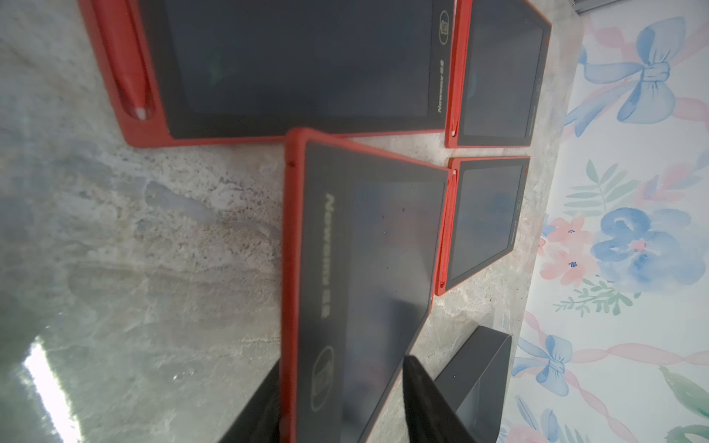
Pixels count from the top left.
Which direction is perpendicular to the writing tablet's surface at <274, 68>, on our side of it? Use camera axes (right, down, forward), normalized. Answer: (0.64, 0.20, -0.74)
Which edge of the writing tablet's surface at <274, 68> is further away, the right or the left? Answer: right
